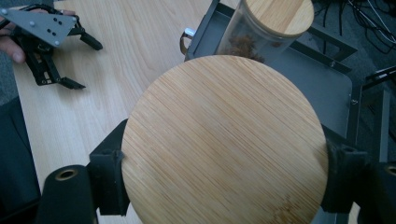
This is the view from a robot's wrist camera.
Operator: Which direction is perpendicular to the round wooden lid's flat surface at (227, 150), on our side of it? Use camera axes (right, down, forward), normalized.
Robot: (0.01, -0.12, -0.99)
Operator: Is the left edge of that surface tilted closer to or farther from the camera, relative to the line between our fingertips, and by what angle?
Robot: 0 degrees
